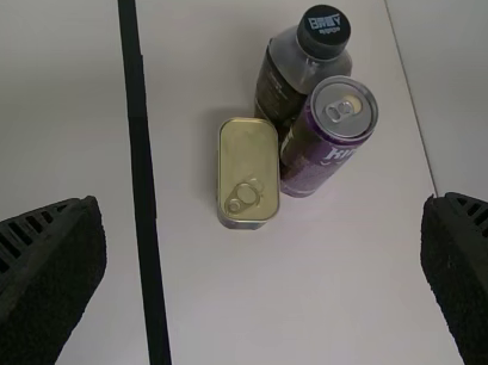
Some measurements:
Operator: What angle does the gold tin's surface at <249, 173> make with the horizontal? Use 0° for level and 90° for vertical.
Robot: 2 degrees.
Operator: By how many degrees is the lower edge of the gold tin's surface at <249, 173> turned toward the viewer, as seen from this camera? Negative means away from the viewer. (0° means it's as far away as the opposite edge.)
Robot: 17
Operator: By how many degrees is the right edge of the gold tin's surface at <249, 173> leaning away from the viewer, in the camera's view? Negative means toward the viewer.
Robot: 8
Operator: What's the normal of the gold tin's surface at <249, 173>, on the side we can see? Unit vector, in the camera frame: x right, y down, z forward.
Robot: [0.11, -0.27, -0.96]
